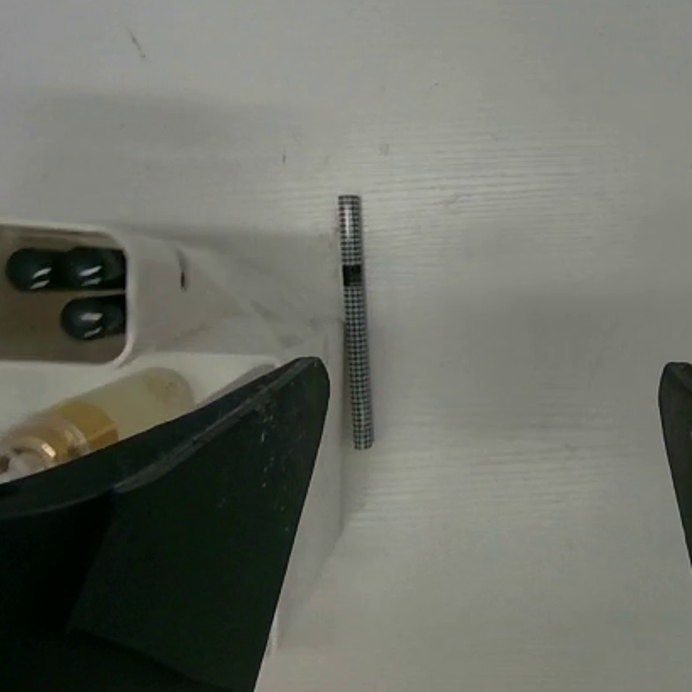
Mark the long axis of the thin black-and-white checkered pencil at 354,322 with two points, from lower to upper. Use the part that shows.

361,450 and 348,195

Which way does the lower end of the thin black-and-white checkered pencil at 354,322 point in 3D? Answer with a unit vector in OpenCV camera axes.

x=0.06, y=0.98, z=0.16

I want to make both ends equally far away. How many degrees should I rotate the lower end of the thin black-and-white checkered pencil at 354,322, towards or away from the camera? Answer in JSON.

{"turn": "towards", "degrees": 8}

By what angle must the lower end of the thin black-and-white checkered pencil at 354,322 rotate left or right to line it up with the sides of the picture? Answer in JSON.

{"turn": "left", "degrees": 3}

